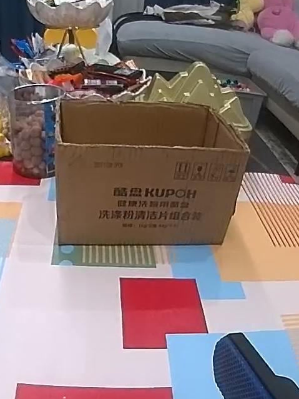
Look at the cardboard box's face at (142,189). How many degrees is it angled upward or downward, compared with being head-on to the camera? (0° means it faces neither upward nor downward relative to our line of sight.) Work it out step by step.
Normal (right, down, forward): x=0.16, y=0.59, z=-0.79
Result: Down by 35°.
